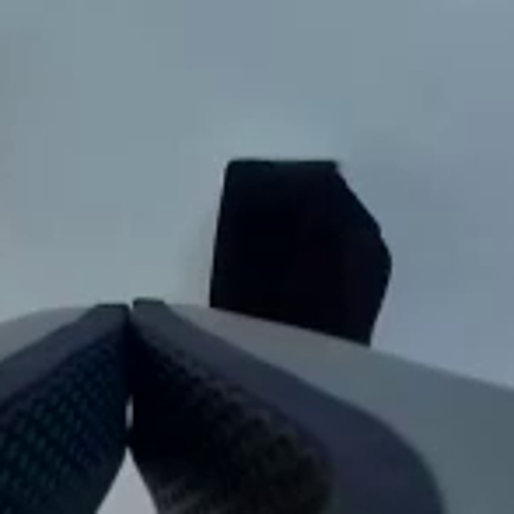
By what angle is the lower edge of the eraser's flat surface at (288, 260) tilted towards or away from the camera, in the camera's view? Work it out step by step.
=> Normal (right, down, forward): [-0.20, 0.04, -0.98]
Result: away by 3°
